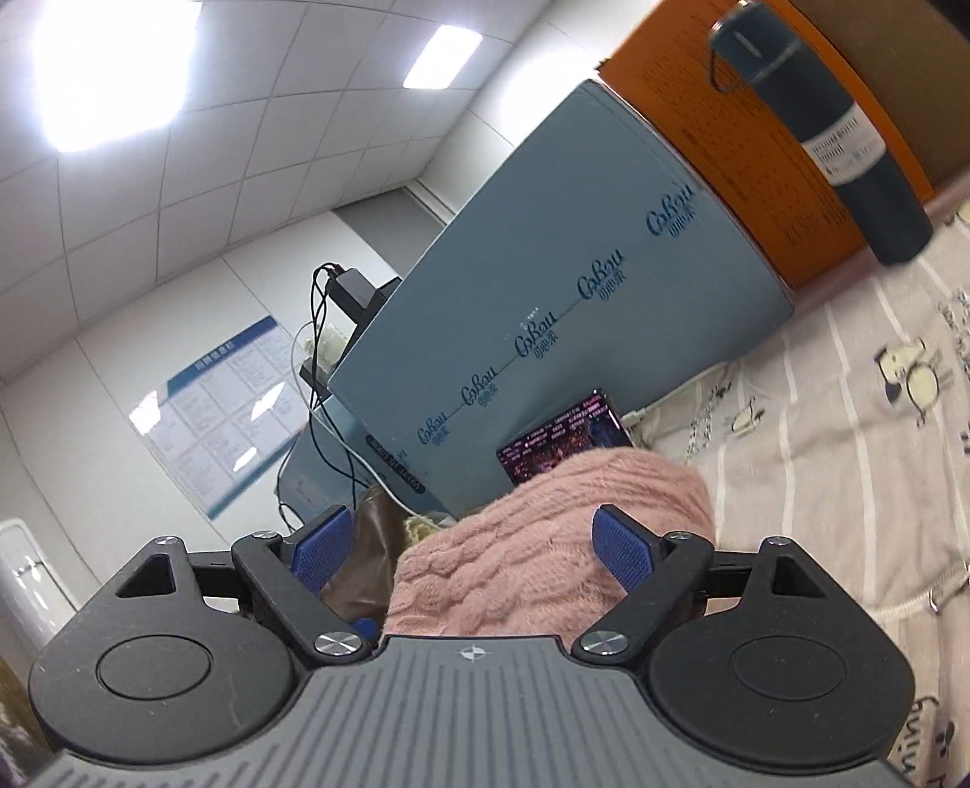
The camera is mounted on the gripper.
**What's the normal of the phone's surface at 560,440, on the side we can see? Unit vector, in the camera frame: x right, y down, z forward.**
[-0.68, 0.25, -0.69]

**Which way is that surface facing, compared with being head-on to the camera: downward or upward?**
downward

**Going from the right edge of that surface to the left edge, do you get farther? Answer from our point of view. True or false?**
true

